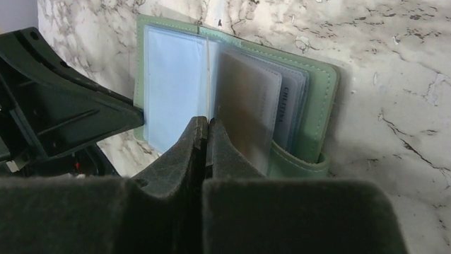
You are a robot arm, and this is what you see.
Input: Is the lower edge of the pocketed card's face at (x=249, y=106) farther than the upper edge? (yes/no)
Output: Yes.
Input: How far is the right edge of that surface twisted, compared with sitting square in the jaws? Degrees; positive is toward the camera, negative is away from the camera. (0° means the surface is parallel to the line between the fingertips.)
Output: 52
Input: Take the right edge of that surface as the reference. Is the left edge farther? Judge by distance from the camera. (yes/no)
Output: Yes.
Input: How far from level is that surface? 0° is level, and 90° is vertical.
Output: 5°.
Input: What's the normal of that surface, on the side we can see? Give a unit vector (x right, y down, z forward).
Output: x=-0.79, y=0.15, z=-0.60
